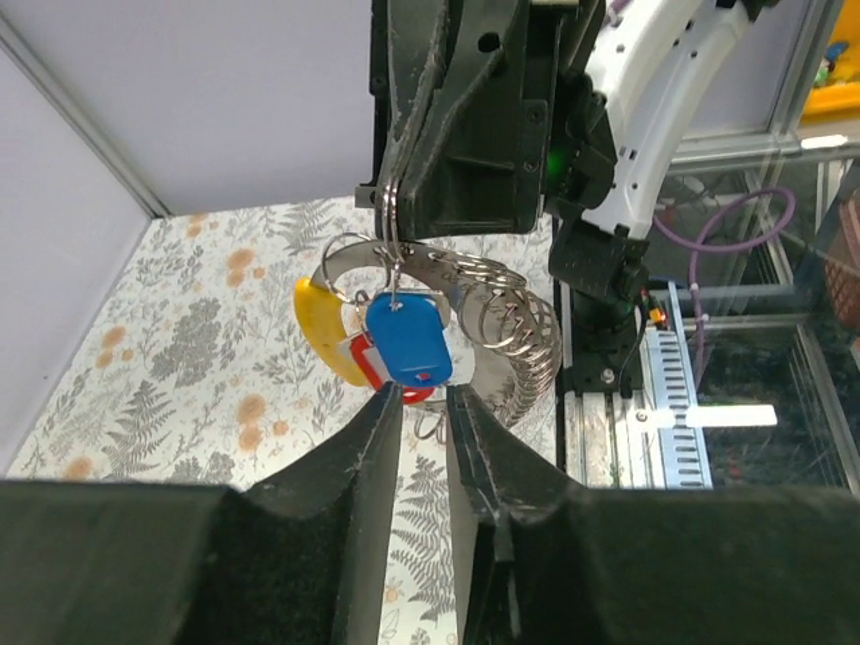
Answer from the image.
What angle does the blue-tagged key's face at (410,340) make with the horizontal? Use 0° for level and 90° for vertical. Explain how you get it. Normal (right, down, forward): (-0.04, 0.36, -0.93)
Up: (-0.23, -0.58, -0.78)
Result: 58°
